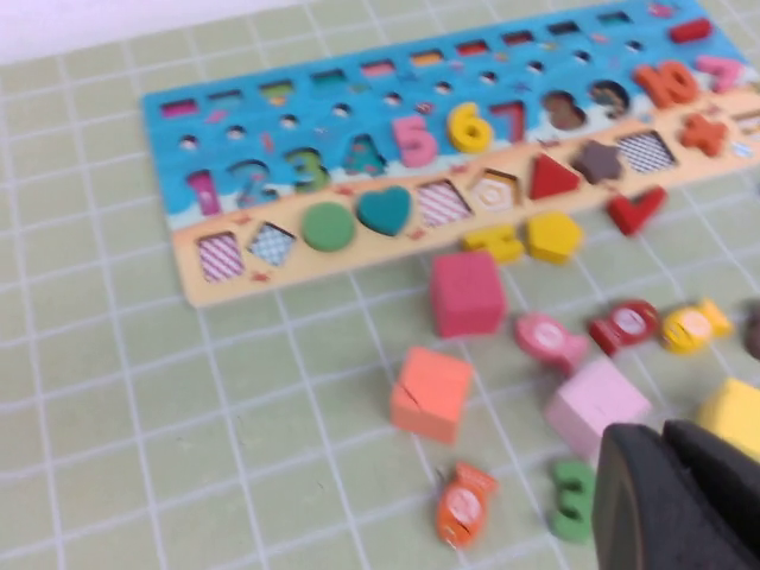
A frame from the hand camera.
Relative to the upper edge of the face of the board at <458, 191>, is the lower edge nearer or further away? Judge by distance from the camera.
Nearer

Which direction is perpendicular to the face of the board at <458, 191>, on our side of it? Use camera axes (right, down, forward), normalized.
(0.03, -0.53, -0.85)

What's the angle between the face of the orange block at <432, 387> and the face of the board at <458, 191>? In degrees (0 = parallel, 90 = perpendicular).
2 degrees

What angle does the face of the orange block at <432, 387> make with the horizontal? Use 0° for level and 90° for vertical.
2 degrees

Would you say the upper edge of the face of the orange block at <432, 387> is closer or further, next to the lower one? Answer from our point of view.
Further

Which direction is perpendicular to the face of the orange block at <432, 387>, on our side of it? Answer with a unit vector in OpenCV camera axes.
(0.00, -0.51, -0.86)

